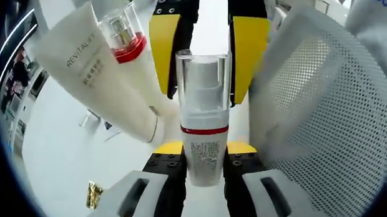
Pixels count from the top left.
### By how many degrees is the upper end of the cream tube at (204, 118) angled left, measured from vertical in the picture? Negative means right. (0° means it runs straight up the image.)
0

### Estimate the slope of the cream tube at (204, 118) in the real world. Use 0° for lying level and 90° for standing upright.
54°.

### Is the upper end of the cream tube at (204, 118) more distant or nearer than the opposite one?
Nearer.

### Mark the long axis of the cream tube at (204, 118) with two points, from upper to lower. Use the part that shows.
(203, 50) and (204, 186)

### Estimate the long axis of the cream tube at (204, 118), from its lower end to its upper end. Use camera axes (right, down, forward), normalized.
(-0.03, -0.90, -0.43)

